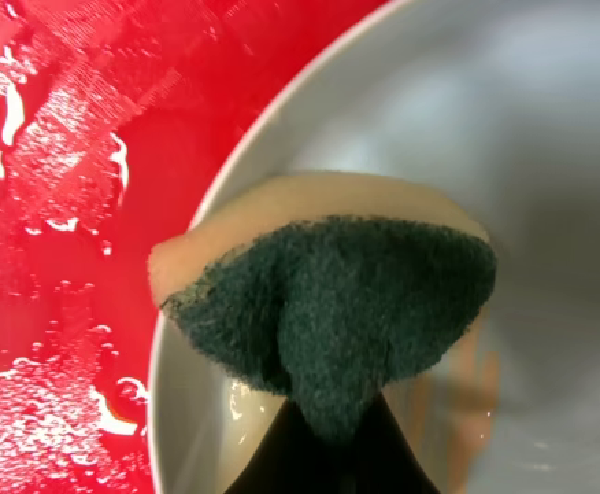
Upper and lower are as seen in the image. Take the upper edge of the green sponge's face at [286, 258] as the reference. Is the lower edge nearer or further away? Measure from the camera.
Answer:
Further away
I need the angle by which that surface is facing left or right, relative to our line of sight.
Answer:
0 degrees
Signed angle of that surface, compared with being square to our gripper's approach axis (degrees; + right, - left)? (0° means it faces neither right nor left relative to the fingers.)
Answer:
7
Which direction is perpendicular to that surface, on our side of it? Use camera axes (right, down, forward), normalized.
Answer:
(0.03, 0.22, -0.97)
